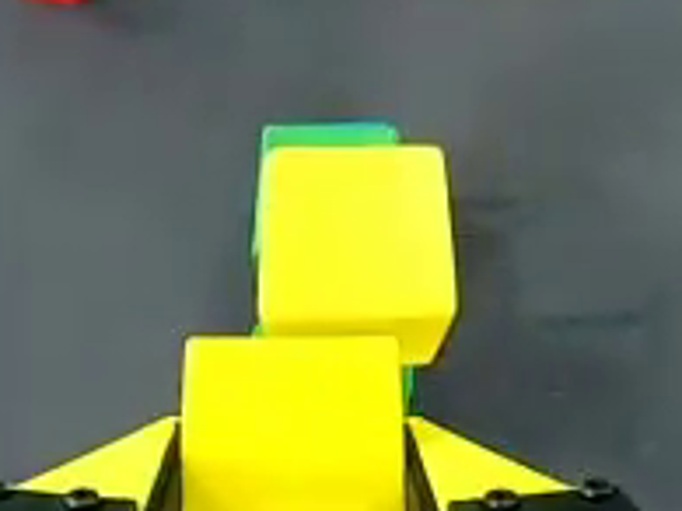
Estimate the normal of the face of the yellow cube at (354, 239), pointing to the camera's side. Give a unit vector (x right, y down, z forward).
[0.01, -0.39, -0.92]
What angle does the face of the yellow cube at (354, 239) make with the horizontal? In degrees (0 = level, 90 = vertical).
1 degree
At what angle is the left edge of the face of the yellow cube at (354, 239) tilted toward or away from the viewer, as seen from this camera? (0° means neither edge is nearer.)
2 degrees toward
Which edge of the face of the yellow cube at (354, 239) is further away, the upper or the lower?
upper
